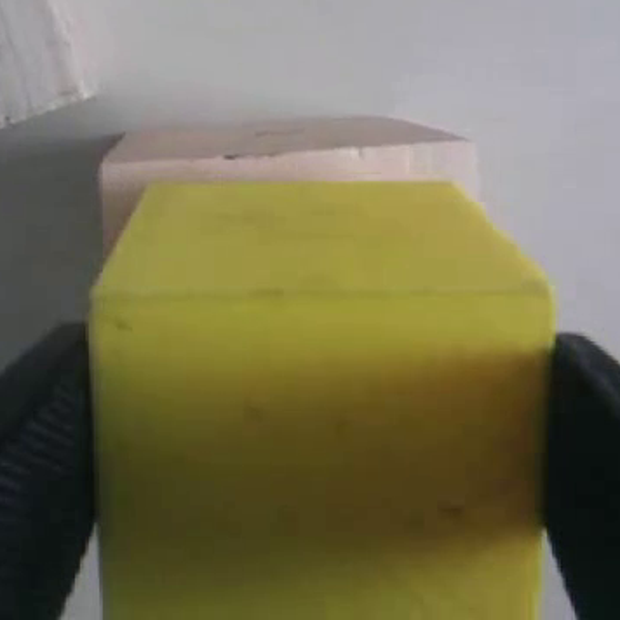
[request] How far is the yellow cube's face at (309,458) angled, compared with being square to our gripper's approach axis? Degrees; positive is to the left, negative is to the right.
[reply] -5
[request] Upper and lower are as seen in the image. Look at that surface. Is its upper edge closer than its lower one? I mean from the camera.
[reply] Yes.
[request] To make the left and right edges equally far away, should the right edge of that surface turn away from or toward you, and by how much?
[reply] Turn it 4 deg toward me.
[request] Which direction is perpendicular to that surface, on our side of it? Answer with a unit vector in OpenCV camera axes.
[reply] (0.07, 0.32, -0.95)
